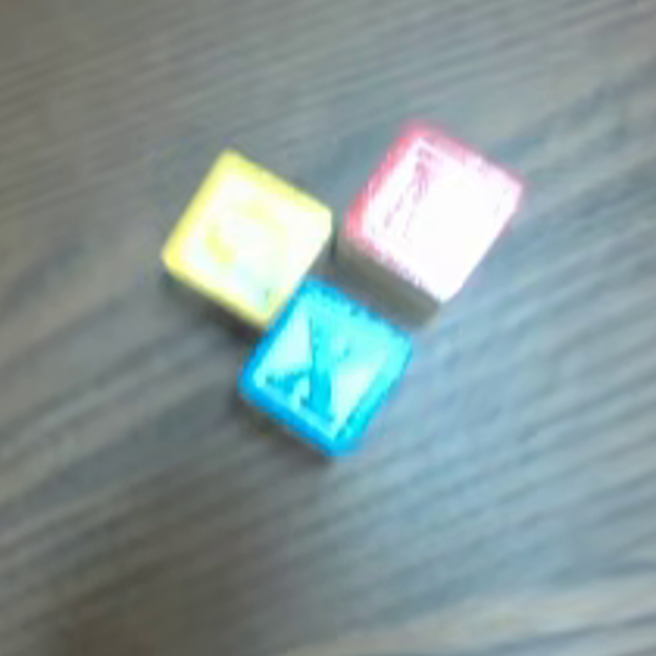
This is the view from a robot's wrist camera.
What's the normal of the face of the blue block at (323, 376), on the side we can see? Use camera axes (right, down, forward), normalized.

(0.04, -0.11, -0.99)

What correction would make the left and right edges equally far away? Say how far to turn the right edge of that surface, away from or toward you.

turn it toward me by 2 degrees

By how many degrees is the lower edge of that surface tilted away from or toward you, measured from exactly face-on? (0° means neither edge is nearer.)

toward me by 4 degrees

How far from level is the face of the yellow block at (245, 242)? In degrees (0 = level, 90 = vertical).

0 degrees

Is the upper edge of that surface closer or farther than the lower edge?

farther

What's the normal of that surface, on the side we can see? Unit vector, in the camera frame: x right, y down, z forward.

(0.02, -0.13, -0.99)

